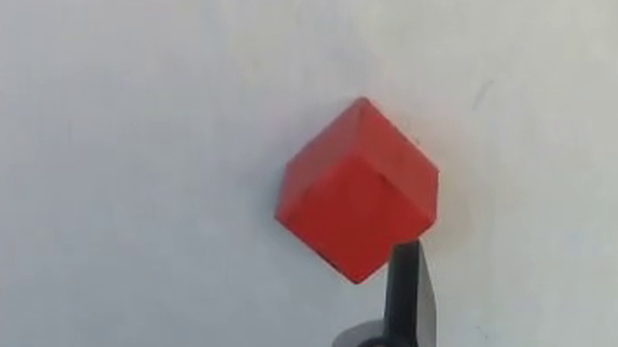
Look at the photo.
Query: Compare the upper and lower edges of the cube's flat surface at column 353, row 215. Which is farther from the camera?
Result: the lower edge
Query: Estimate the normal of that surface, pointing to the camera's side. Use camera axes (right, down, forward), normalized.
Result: [-0.14, 0.47, -0.87]
